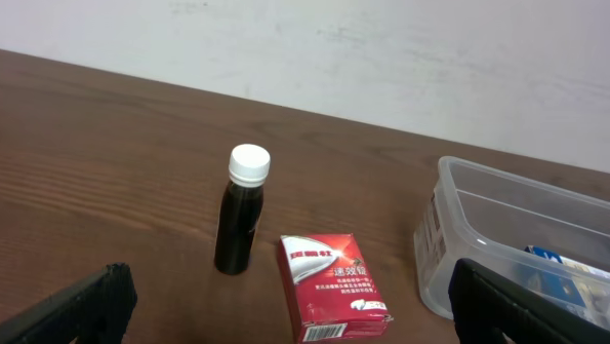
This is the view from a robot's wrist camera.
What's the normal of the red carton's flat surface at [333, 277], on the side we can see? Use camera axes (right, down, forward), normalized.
[0.17, -0.82, -0.54]
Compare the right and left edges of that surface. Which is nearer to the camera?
Left
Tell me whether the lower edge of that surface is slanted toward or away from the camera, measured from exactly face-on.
Toward
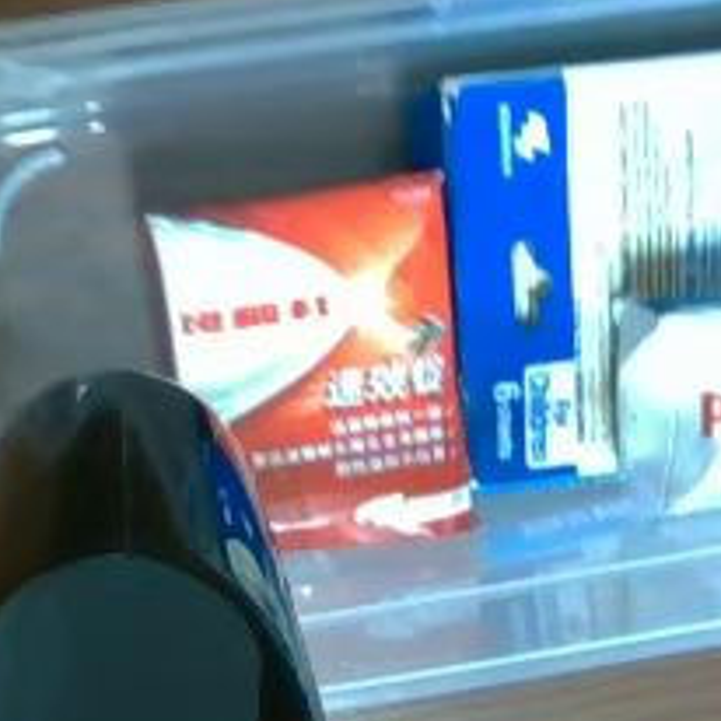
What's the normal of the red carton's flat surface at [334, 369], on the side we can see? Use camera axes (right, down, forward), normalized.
[0.28, 0.08, -0.96]
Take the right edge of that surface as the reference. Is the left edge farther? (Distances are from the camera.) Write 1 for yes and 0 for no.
0
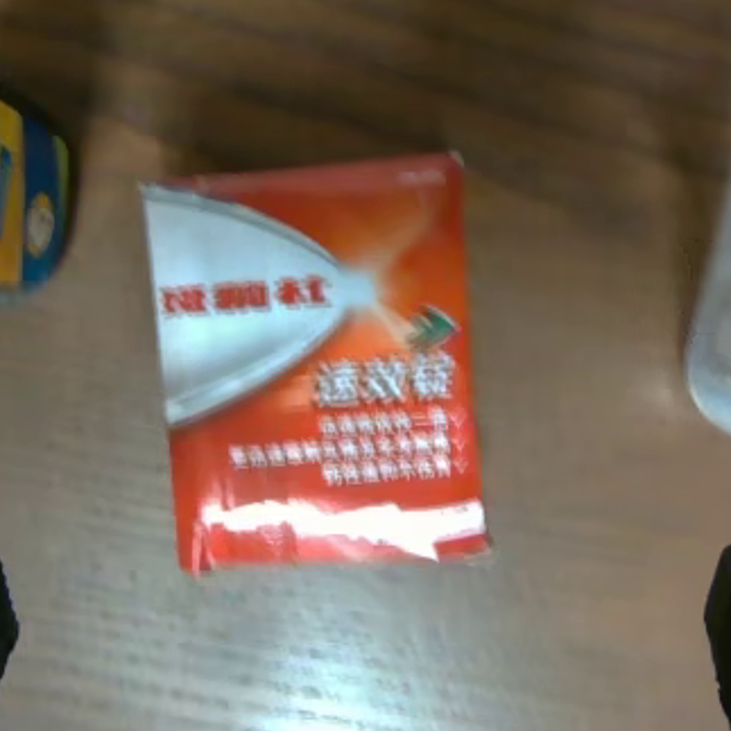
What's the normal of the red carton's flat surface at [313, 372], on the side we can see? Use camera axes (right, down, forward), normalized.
[0.01, 0.08, -1.00]
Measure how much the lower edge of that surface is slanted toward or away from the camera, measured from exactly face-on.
Away by 5 deg
